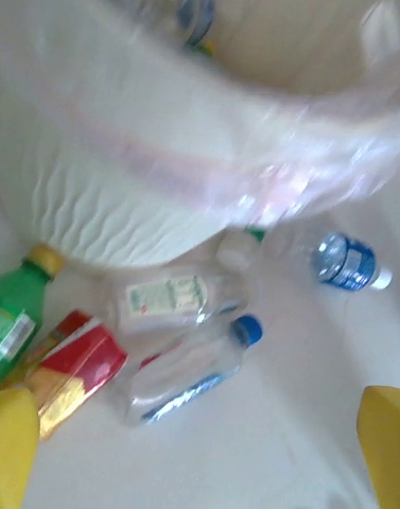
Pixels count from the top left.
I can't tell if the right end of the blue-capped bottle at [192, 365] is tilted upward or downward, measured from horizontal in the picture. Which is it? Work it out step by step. Ends: right [257, 319]; left [123, 414]
Result: Upward.
